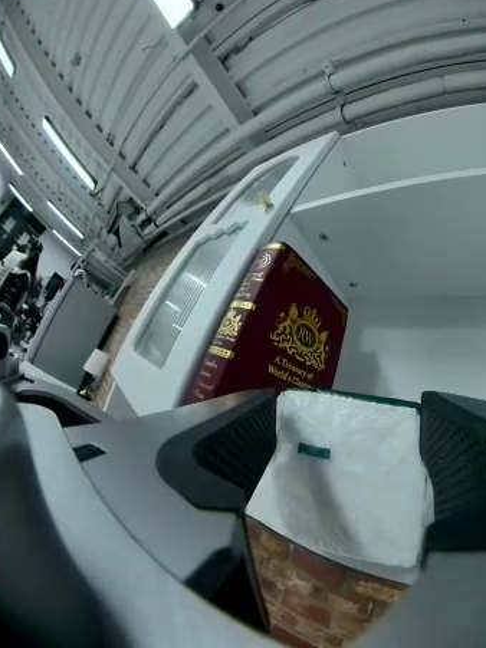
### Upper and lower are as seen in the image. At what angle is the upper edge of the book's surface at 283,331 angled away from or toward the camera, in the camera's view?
0°

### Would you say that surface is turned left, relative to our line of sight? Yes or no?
no

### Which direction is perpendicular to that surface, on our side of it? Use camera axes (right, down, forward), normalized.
(0.52, -0.01, -0.85)

